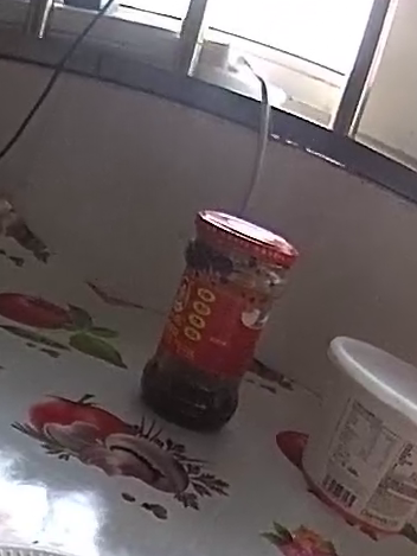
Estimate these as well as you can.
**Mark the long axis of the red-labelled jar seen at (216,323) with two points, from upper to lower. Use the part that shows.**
(253,224) and (177,423)

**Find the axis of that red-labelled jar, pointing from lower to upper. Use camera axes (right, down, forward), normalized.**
x=0.35, y=-0.91, z=-0.22

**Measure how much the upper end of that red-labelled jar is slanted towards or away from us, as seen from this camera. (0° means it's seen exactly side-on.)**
16 degrees towards

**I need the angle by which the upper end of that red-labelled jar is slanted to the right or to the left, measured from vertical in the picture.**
21 degrees right

